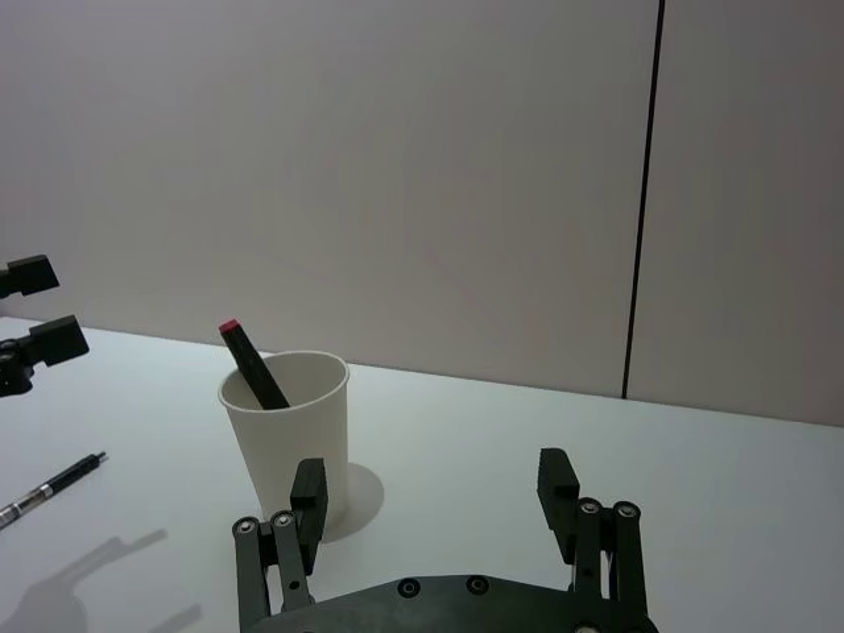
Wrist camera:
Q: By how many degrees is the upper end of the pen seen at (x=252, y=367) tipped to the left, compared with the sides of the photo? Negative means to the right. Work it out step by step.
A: Ends: upper (x=226, y=322); lower (x=279, y=412)
Result: 31
